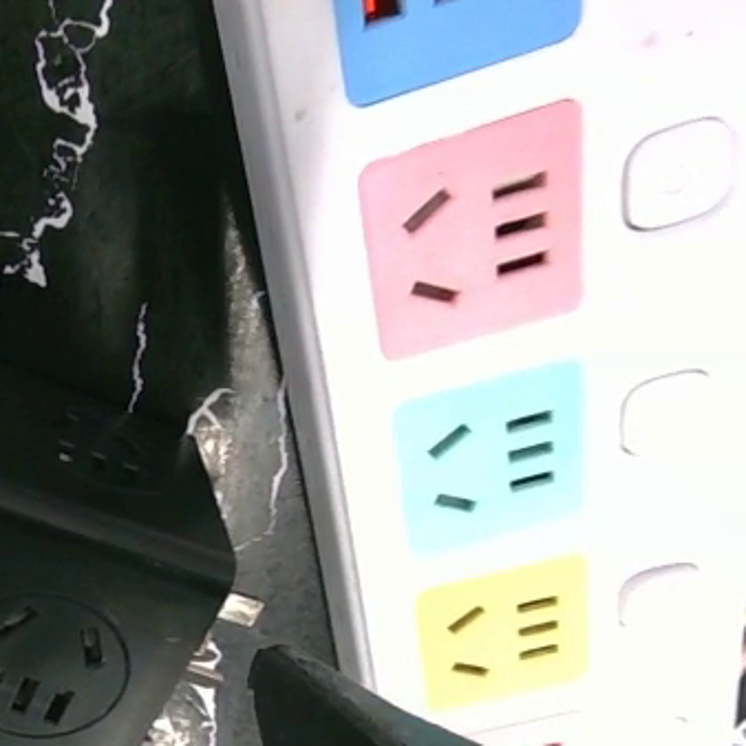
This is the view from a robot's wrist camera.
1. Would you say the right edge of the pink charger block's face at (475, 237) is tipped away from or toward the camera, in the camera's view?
Away.
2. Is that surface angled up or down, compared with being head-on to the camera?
Down.
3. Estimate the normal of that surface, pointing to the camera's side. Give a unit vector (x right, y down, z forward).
[0.30, 0.34, -0.89]
